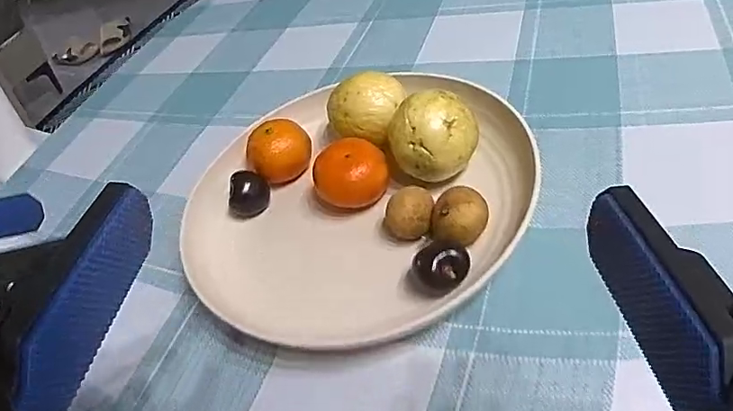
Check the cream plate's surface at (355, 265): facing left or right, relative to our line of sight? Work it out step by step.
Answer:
Normal (right, down, forward): [-0.29, -0.66, -0.70]
Result: Left
